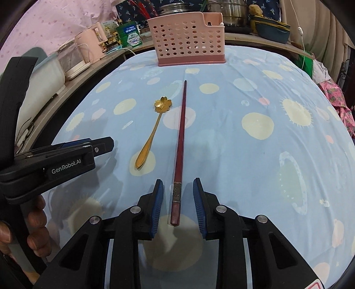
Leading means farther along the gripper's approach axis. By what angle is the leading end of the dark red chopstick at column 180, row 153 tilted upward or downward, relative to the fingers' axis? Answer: up by 40°
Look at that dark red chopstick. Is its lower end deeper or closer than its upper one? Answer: closer
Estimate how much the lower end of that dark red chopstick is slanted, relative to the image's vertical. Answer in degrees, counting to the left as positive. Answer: 4
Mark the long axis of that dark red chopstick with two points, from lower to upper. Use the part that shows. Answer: column 174, row 226 and column 185, row 80
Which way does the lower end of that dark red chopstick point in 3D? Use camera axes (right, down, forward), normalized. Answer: (-0.07, 0.79, -0.61)
